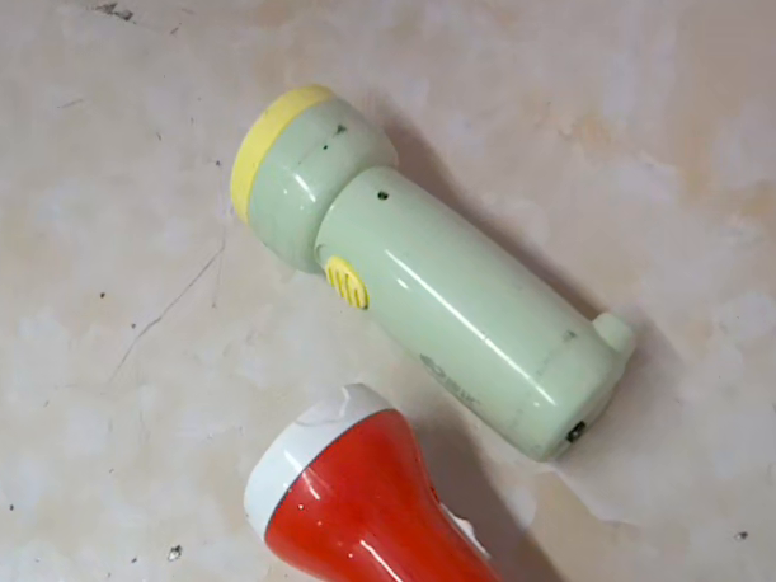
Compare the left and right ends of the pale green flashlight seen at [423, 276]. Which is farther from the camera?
The left end.
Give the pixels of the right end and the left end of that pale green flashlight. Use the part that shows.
[593, 422] and [251, 128]
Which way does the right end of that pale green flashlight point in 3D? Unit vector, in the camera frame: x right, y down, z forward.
[0.72, 0.59, -0.37]
